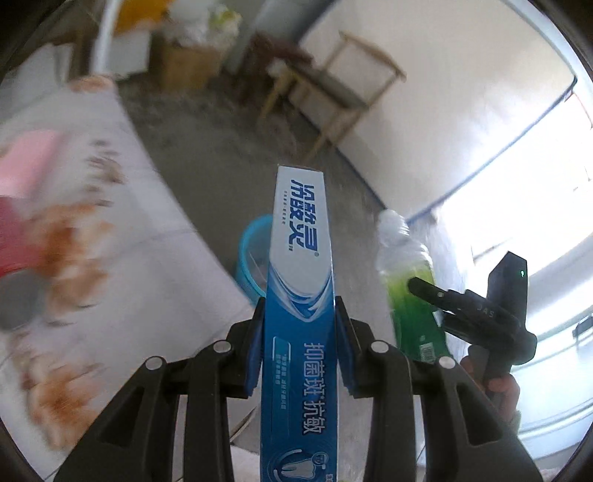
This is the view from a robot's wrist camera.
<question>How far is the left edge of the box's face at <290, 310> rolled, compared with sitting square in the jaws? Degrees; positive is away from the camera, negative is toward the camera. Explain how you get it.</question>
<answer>Normal (right, down, forward): (0.11, -0.57, -0.81)
Line between the fingertips: (1.00, 0.01, 0.01)
Result: -6</answer>
